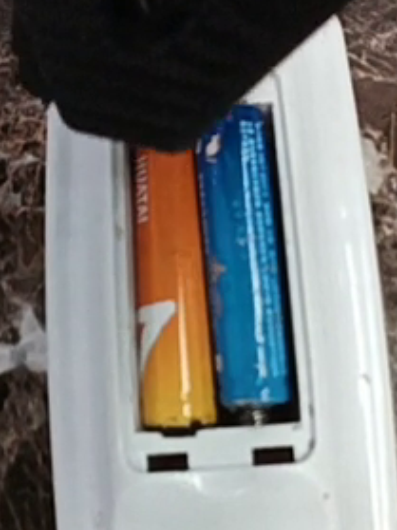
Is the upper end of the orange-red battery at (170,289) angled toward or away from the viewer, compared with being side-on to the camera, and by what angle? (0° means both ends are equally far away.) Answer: 14 degrees away from the viewer
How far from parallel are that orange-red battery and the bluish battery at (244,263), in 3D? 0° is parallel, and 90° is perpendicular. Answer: 2 degrees
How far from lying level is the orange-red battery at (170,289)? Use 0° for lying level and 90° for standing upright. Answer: 0 degrees
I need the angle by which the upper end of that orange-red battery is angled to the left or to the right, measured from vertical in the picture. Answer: 5 degrees to the left
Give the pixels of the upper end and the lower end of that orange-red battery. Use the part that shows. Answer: (160,149) and (183,428)
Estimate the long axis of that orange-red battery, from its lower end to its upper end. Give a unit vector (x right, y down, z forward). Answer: [-0.09, -0.96, 0.27]
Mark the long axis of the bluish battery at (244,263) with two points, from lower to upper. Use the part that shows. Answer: (256,421) and (231,106)
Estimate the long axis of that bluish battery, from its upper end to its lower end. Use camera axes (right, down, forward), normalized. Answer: [0.06, 0.97, -0.24]
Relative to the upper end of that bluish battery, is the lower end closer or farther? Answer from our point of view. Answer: closer
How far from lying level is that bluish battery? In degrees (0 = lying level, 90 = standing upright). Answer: 2 degrees
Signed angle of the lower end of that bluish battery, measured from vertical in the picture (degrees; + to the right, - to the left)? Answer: 5
